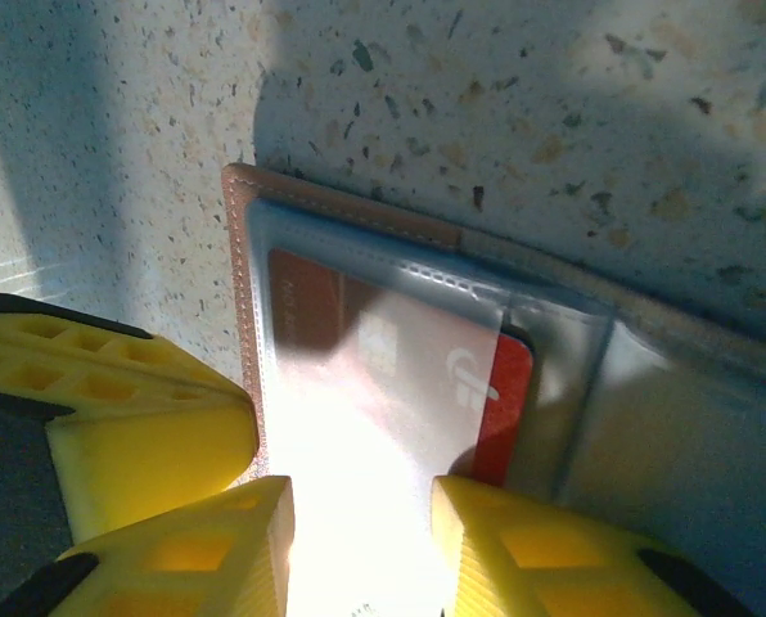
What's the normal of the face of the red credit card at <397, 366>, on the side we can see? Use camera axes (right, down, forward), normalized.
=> (-0.61, 0.37, -0.70)
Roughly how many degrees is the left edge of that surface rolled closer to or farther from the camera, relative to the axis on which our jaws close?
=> 40° farther
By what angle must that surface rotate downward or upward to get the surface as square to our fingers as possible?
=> turn it 3° up
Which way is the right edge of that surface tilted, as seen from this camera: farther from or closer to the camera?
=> closer
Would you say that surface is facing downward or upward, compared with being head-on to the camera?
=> down
